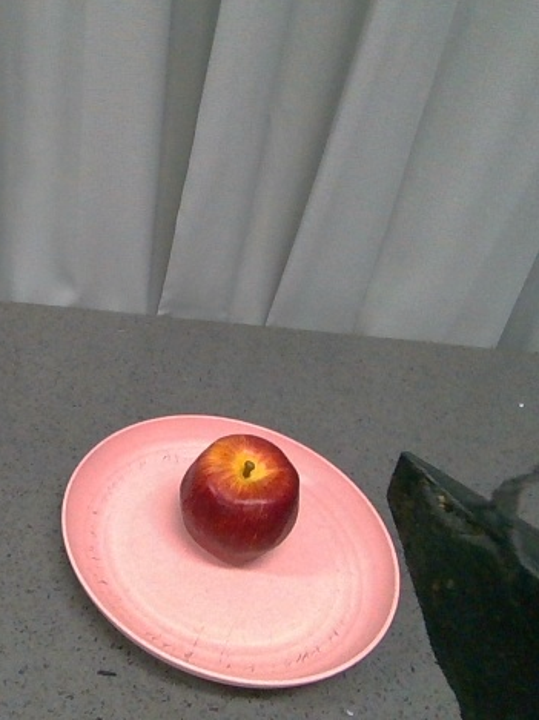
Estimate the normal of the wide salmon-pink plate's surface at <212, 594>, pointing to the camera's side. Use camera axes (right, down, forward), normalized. (0.22, -0.81, -0.54)
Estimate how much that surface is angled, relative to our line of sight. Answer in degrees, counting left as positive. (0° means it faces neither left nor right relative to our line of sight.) -14
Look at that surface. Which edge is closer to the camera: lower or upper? lower
